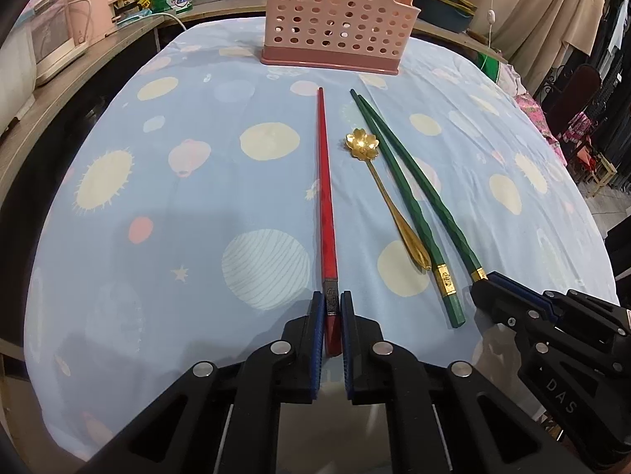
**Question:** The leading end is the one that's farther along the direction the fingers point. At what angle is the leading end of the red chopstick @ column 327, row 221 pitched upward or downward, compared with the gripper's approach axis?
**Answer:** up by 44 degrees

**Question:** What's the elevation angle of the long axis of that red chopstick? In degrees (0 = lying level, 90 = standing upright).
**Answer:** 1 degree

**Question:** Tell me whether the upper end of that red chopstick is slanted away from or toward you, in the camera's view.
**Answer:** away

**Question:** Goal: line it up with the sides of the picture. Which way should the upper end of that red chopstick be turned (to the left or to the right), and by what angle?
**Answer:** turn it right by 3 degrees

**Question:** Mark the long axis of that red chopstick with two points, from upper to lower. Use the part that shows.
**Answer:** column 320, row 87 and column 334, row 356

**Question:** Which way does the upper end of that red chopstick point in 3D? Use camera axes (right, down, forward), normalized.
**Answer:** (-0.02, -0.87, 0.49)

